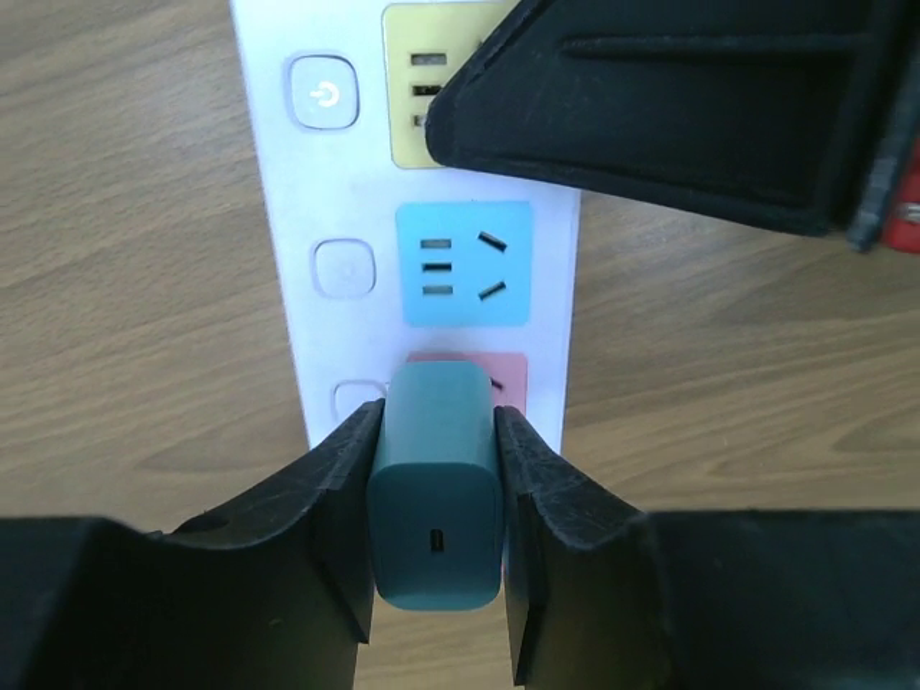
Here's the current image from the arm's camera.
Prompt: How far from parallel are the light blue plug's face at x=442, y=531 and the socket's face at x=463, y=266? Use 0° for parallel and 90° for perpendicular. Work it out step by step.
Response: Normal (right, down, forward): [-0.05, 0.37, -0.93]
Other normal: [-0.01, 0.47, -0.88]
Result: 7 degrees

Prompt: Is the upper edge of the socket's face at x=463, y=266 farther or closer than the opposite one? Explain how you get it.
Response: Normal (right, down, forward): [-0.01, 0.47, -0.88]
Result: closer

